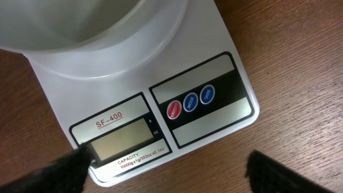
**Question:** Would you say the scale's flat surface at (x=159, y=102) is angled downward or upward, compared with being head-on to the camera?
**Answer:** down

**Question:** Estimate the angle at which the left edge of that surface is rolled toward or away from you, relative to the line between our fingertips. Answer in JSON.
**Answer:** {"direction": "none", "degrees": 0}

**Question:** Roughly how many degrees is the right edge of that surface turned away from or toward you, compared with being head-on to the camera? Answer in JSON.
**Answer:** {"direction": "toward", "degrees": 4}

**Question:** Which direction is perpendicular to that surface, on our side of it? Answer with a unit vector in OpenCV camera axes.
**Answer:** x=-0.01, y=0.12, z=-0.99

